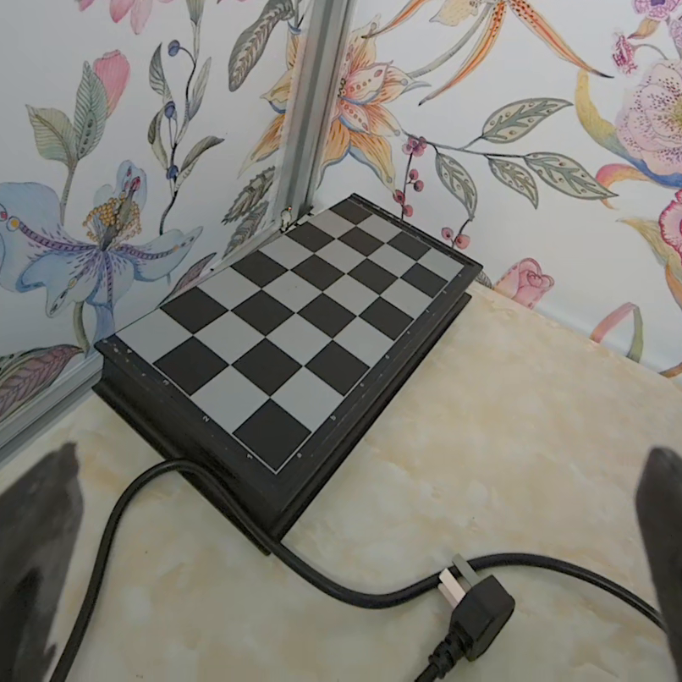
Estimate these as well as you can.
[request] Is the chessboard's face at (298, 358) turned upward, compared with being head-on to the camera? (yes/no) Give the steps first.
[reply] Normal (right, down, forward): x=0.22, y=-0.72, z=-0.66
Result: Yes
